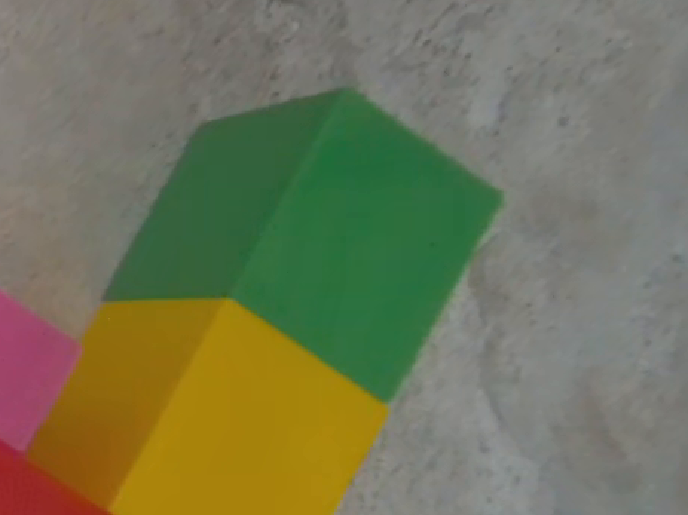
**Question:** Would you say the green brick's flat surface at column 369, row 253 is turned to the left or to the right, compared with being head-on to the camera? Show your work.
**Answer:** Normal (right, down, forward): (0.66, 0.01, -0.75)
Result: to the right

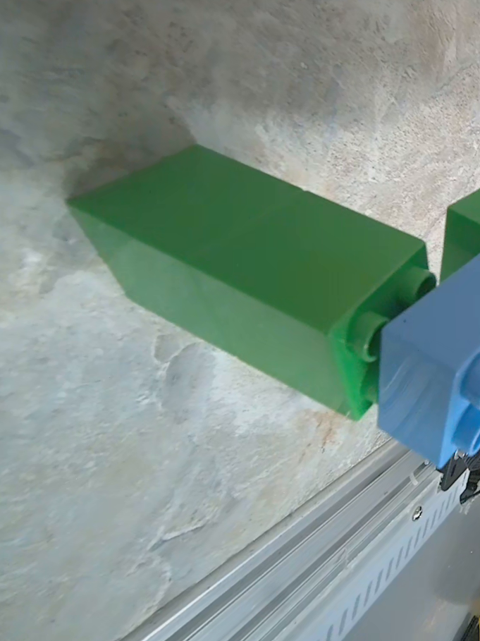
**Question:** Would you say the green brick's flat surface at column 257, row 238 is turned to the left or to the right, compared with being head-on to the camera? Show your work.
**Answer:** Normal (right, down, forward): (-0.29, -0.65, -0.70)
Result: to the left

